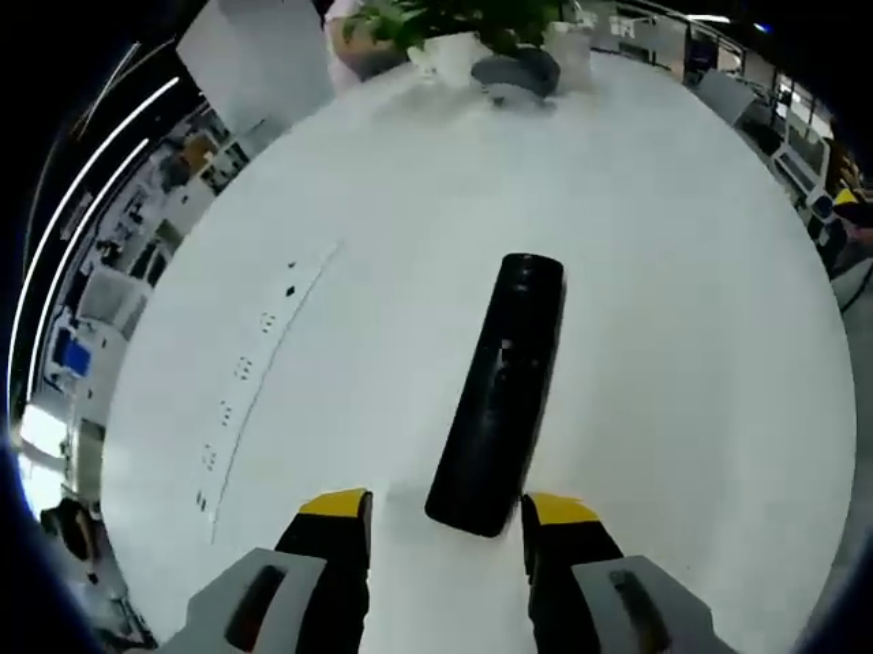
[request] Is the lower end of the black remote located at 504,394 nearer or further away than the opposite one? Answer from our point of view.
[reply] nearer
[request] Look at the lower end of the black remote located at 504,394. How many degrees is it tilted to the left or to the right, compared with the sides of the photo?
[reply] 15 deg to the left
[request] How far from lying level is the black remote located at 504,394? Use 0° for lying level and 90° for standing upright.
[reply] 1 deg
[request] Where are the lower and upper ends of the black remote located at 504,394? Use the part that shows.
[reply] 462,530 and 535,255
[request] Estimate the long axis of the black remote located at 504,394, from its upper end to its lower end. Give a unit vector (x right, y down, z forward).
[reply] [-0.31, 0.88, -0.37]
